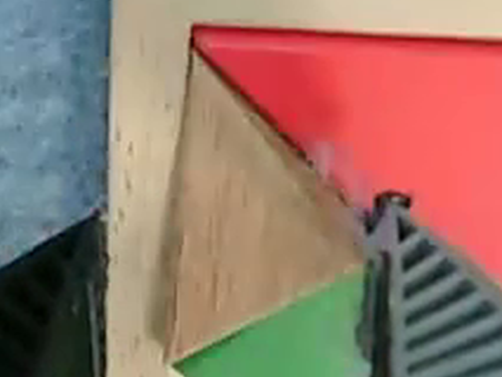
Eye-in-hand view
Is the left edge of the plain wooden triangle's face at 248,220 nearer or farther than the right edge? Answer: Farther
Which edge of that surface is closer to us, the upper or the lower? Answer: The upper edge
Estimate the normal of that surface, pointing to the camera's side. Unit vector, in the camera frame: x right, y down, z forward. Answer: [-0.27, 0.47, -0.84]
